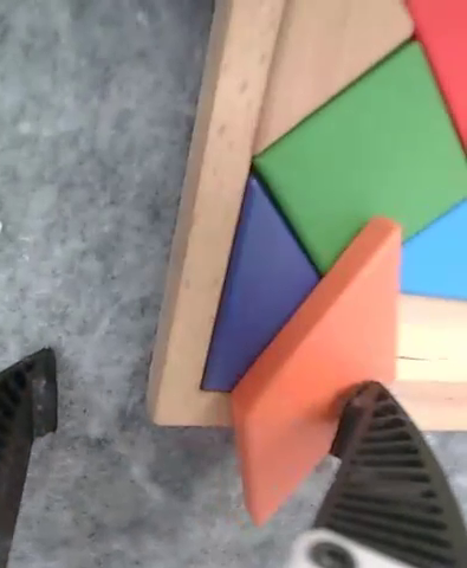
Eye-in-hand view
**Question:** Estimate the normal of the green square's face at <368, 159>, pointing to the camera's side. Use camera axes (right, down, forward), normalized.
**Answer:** [0.36, 0.36, -0.86]

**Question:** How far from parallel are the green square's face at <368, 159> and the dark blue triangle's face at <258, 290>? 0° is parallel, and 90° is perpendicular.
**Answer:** 1 deg.

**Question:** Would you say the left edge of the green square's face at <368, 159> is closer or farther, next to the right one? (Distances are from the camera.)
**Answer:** Closer.

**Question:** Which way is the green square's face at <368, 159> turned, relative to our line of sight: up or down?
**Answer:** Down.

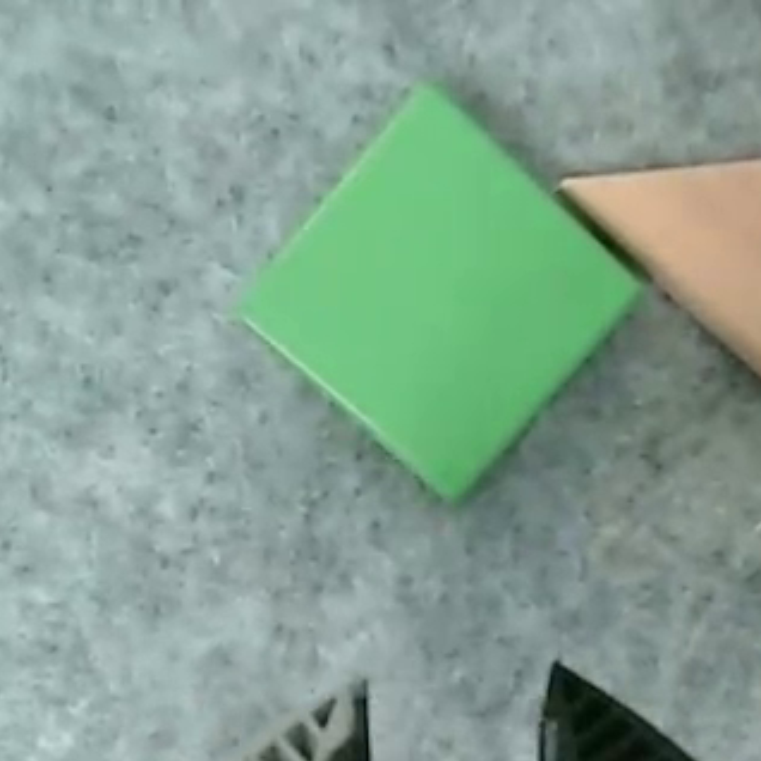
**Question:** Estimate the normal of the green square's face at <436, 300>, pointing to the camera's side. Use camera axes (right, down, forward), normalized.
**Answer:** [-0.02, -0.01, -1.00]

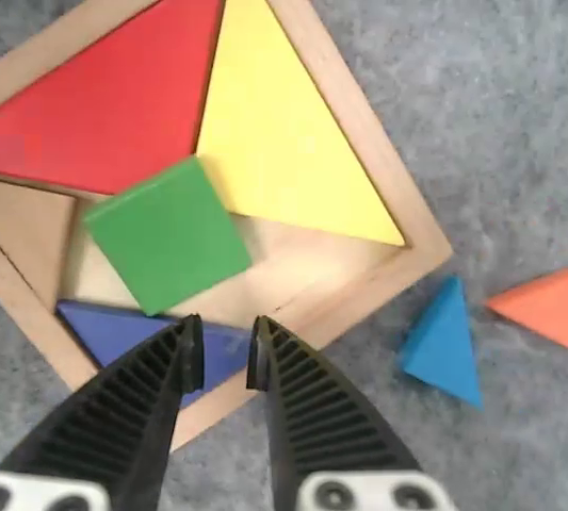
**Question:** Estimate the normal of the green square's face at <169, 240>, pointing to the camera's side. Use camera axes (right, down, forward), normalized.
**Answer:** [0.13, 0.30, -0.95]

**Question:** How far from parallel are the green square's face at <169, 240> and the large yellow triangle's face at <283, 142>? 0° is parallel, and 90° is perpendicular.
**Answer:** 10 deg.

